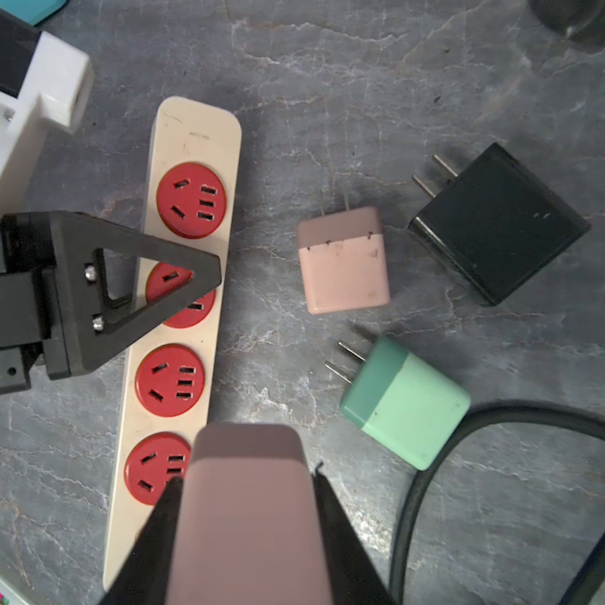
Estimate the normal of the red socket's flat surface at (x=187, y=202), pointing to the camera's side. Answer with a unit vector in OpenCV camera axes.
(0.45, 0.09, -0.89)
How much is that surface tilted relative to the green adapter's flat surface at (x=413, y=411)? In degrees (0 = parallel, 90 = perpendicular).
35 degrees
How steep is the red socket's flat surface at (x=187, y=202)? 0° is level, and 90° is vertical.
37 degrees
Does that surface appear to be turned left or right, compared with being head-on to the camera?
right
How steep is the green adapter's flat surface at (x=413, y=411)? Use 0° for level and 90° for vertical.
3 degrees
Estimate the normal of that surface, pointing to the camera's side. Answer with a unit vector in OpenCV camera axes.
(-0.13, 0.03, -0.99)
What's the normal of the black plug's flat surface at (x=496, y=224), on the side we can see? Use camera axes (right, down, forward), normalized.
(-0.18, -0.01, -0.98)
